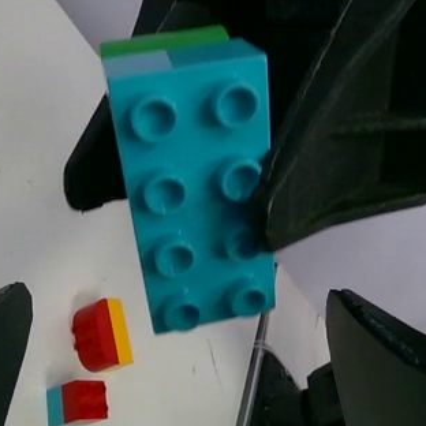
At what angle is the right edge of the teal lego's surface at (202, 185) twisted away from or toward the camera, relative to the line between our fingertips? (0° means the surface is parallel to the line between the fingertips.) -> Away by 6 degrees.
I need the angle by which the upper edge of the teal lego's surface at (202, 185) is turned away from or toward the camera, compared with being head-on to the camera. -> Toward by 20 degrees.
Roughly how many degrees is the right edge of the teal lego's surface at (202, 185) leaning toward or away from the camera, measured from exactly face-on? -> Away by 6 degrees.
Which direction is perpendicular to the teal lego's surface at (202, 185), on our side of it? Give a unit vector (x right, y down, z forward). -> (0.12, 0.38, -0.92)
